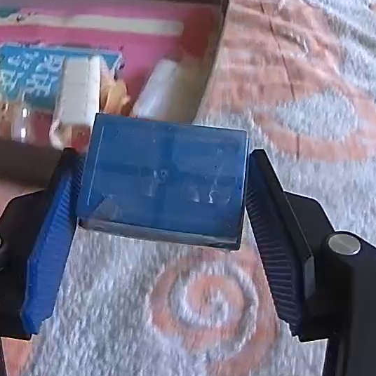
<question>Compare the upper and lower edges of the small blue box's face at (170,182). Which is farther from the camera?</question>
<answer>upper</answer>
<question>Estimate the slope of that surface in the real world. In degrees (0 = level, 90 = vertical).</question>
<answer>28 degrees</answer>
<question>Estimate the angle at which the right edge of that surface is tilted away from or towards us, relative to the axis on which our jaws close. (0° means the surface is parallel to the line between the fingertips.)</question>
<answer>towards by 2 degrees</answer>
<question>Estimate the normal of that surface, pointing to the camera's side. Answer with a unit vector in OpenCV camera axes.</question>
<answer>[0.03, -0.21, -0.98]</answer>
